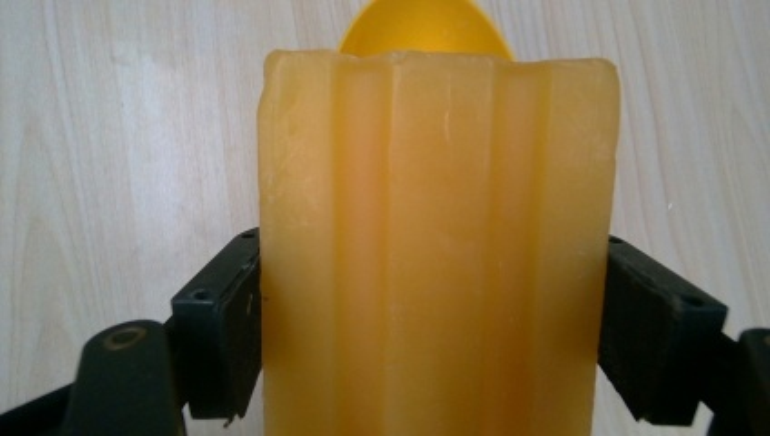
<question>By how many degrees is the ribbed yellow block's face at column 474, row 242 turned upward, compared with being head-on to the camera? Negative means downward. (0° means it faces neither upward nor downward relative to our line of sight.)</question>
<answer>-10</answer>
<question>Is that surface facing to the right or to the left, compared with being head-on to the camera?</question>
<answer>Right</answer>
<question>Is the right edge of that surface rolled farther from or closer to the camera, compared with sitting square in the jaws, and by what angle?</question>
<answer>Farther by 4°</answer>
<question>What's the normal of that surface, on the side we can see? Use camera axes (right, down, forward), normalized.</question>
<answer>[0.07, 0.10, -0.99]</answer>
